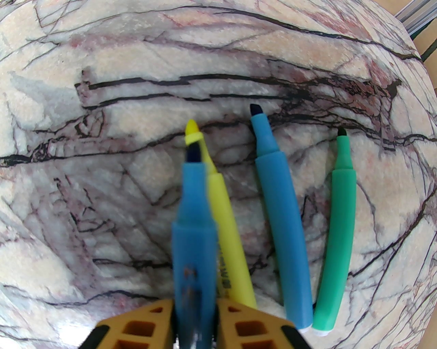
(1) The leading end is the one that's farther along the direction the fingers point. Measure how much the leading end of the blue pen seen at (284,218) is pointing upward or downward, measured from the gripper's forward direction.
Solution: Up by 55°
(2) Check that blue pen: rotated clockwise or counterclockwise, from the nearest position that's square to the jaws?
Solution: CCW
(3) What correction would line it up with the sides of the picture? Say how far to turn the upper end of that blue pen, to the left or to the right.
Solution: Turn it right by 12°
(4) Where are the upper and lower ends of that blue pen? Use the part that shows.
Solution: (252,103) and (300,331)
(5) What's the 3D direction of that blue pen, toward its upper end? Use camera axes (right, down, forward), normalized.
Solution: x=-0.24, y=-0.96, z=0.11
